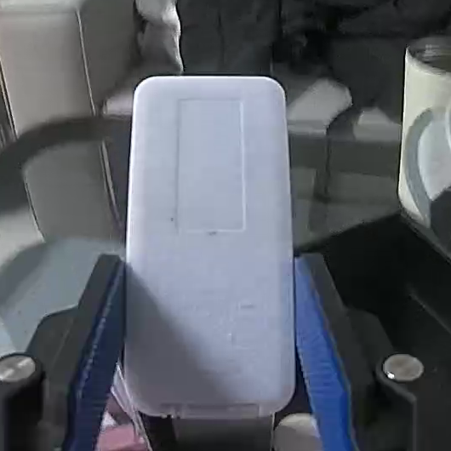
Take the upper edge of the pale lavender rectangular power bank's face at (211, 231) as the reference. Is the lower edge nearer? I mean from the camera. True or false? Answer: True
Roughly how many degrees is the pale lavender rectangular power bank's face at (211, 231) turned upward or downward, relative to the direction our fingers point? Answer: 36 degrees upward
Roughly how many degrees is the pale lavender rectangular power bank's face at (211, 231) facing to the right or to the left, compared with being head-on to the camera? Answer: 6 degrees to the right
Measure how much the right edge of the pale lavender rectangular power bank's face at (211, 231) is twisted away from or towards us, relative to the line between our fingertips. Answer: 5 degrees away from us
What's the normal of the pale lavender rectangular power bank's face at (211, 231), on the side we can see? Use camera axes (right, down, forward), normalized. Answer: x=0.12, y=-0.18, z=-0.98
